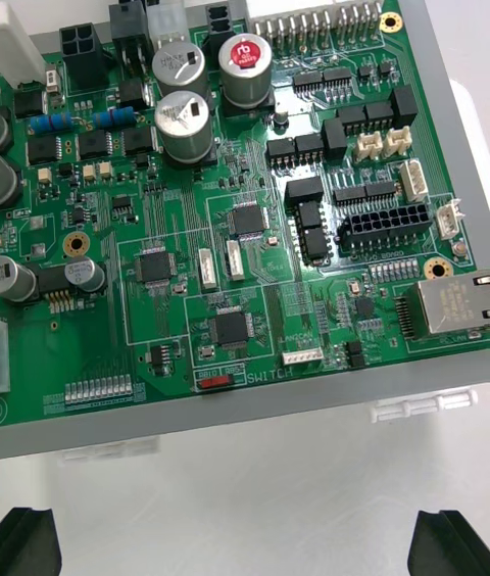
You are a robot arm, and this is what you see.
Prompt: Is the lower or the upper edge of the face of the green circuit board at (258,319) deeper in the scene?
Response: The upper edge

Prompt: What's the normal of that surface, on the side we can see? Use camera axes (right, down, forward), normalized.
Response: x=-0.02, y=-0.27, z=-0.96

